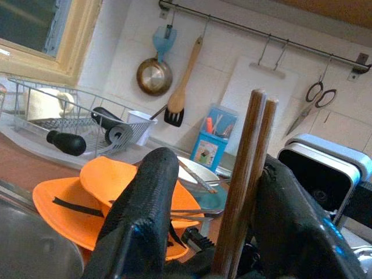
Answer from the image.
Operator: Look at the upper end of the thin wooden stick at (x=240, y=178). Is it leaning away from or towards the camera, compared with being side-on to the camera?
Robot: towards the camera
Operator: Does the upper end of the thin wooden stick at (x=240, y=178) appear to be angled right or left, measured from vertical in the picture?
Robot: right
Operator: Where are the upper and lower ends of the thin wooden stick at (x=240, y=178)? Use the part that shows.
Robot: (x=260, y=90) and (x=217, y=275)
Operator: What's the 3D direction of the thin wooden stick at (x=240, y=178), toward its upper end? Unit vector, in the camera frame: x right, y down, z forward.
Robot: x=0.19, y=-0.97, z=-0.12
